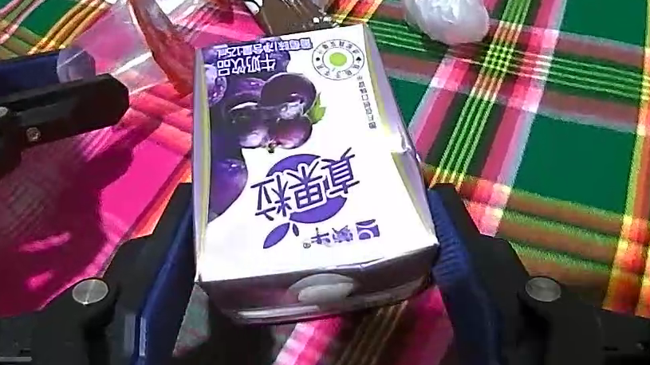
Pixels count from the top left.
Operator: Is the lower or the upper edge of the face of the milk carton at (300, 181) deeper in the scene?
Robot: upper
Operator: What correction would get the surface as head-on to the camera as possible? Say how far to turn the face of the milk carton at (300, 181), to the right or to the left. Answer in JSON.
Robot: {"turn": "right", "degrees": 4}
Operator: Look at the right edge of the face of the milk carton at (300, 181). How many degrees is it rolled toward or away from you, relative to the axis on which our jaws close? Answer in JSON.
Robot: {"direction": "toward", "degrees": 3}
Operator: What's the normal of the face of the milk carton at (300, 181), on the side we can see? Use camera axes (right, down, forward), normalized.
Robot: [-0.02, -0.50, -0.87]
